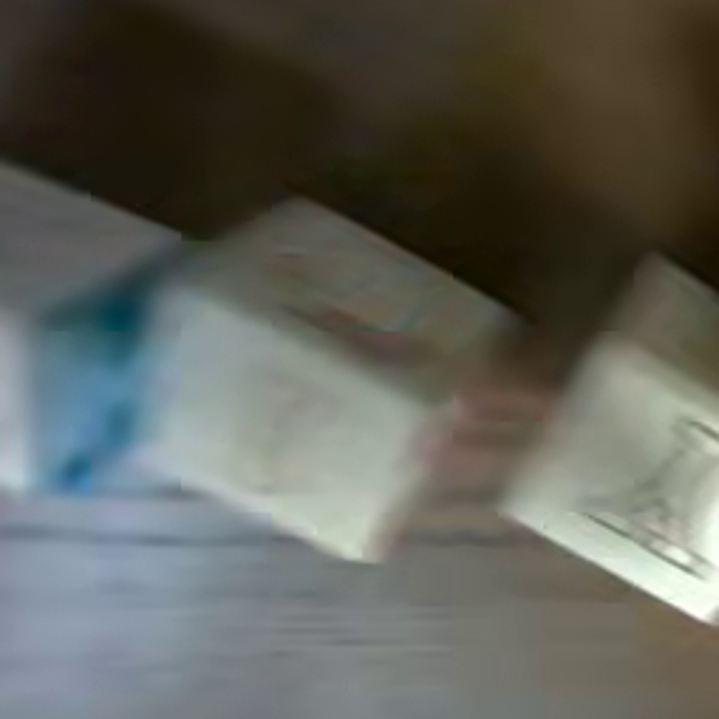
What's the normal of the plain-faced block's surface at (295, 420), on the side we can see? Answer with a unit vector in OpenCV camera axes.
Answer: (-0.45, 0.38, -0.81)
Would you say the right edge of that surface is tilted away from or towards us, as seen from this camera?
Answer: towards
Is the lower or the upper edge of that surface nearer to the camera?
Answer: upper
